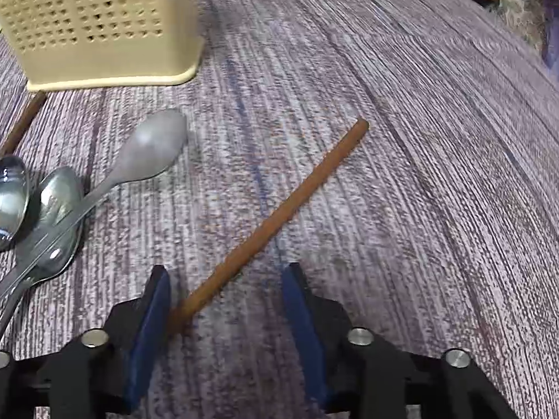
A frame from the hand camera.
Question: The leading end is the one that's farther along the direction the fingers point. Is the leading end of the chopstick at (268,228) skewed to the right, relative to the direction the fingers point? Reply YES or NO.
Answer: YES

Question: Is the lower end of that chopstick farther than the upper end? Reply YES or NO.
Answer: NO

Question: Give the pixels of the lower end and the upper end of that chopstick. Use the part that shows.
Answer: (164,331) and (366,121)

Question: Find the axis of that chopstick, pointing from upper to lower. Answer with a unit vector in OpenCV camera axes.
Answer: (-0.62, 0.63, -0.47)

